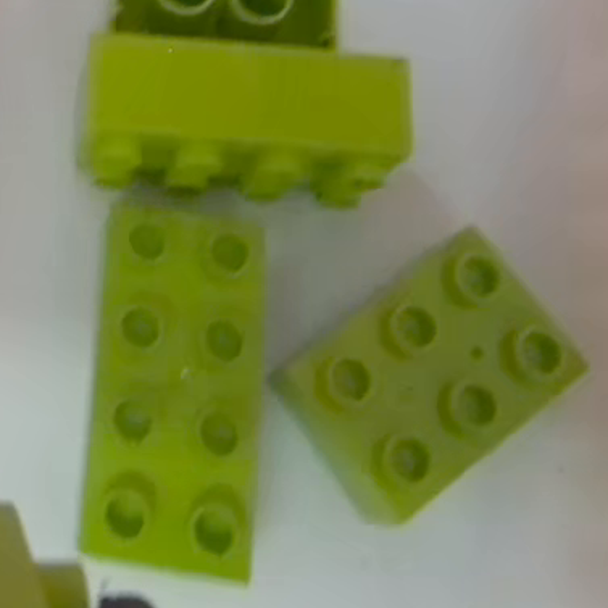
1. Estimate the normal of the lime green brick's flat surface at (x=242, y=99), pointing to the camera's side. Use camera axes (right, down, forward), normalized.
(0.26, -0.12, -0.96)
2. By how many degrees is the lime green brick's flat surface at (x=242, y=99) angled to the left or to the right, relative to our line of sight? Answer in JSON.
{"direction": "right", "degrees": 13}
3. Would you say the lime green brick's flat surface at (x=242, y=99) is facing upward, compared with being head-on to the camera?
Yes
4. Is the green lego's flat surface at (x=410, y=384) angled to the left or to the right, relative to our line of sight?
Right
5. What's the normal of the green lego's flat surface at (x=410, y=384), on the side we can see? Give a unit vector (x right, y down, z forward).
(0.24, -0.10, -0.96)
